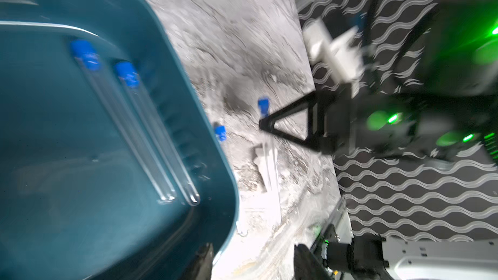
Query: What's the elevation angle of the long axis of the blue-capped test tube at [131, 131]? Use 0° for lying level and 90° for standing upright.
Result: 1 degree
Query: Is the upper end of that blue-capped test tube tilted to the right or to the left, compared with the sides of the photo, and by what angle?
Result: 30 degrees left
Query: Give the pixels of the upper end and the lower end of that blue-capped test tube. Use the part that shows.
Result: [79, 39] and [171, 201]
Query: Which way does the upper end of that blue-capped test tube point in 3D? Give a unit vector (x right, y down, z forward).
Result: (-0.40, -0.90, -0.17)
